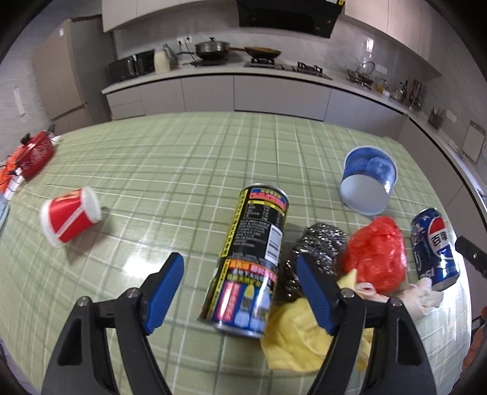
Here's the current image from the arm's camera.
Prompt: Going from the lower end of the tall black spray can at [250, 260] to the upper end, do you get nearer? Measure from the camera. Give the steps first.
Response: Ends: upper [266, 185]; lower [231, 334]
Axis, lower to upper (right, down, forward): x=0.22, y=-0.72, z=0.66
Result: no

